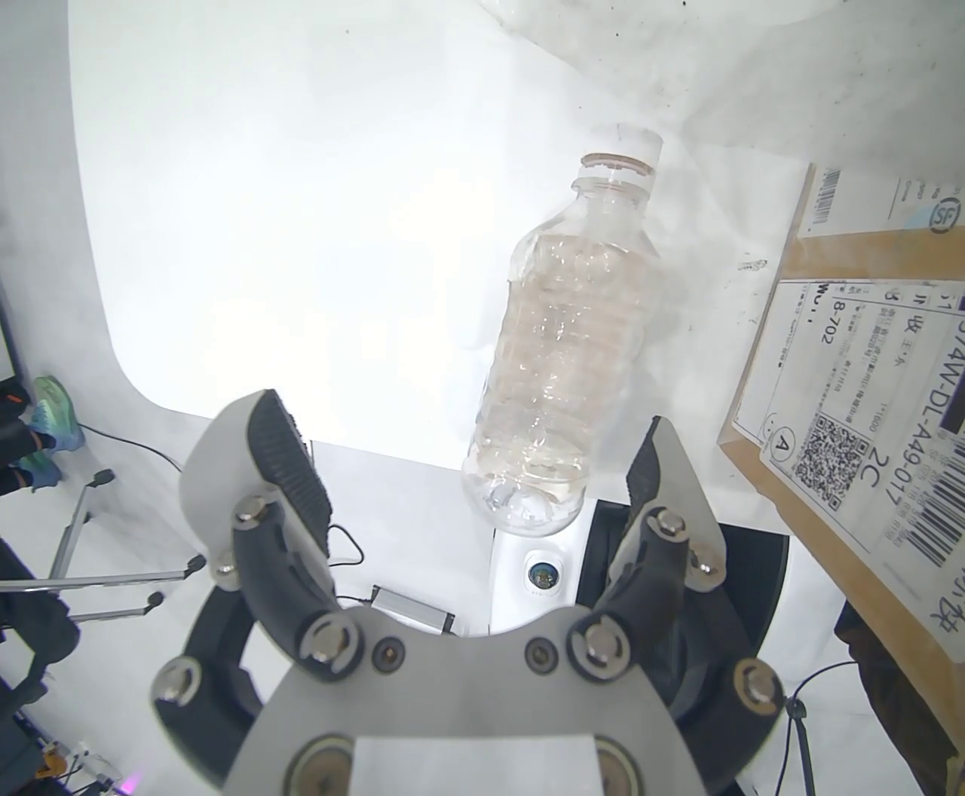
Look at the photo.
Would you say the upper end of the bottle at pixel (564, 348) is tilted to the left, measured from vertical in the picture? No
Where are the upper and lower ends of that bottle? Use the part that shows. (632, 126) and (505, 531)
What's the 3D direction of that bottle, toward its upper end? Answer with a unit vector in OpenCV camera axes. (0.25, -0.93, -0.26)
